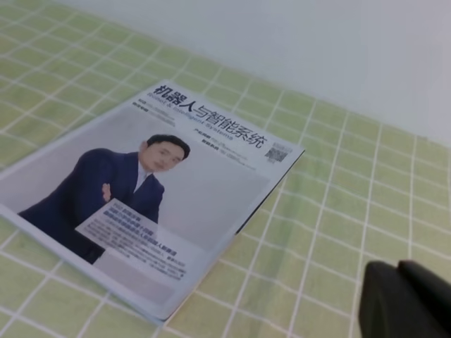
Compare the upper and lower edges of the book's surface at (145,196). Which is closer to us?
The lower edge.
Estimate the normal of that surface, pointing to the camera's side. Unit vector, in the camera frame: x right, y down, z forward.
[0.22, -0.71, -0.67]
